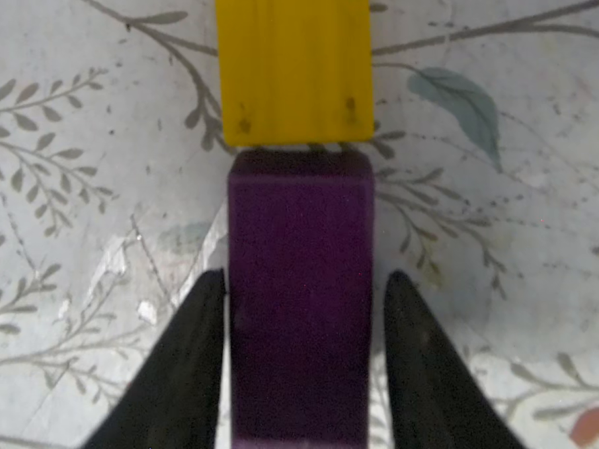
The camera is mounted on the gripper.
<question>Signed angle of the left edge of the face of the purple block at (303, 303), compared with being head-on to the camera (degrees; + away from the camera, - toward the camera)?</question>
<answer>2</answer>
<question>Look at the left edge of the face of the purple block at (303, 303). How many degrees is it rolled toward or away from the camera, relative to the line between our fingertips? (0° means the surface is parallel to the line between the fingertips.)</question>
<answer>away by 1°</answer>
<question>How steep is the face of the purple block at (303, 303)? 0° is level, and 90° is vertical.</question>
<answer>3°</answer>
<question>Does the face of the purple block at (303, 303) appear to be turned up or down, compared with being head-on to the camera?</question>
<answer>down</answer>
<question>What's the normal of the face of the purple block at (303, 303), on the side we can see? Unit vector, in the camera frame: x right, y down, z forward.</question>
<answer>x=-0.04, y=0.40, z=-0.91</answer>
